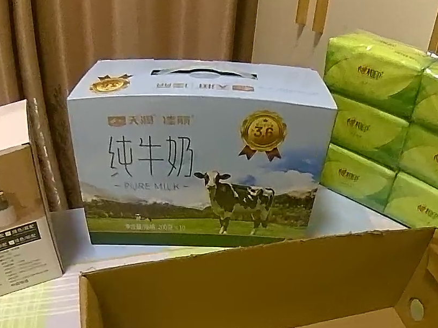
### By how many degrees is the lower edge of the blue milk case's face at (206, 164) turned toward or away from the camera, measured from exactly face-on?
30 degrees away from the camera

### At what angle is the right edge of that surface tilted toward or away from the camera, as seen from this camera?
2 degrees toward the camera

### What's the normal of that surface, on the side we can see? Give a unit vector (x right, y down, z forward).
(0.00, 0.50, -0.87)

